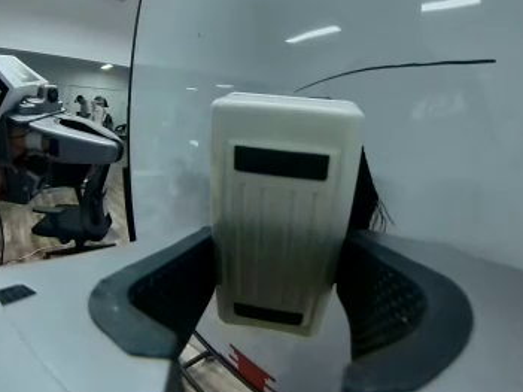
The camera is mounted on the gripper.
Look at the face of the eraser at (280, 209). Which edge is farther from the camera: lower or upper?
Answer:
Lower.
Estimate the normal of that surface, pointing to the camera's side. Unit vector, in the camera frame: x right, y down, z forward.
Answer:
x=-0.20, y=0.43, z=-0.88
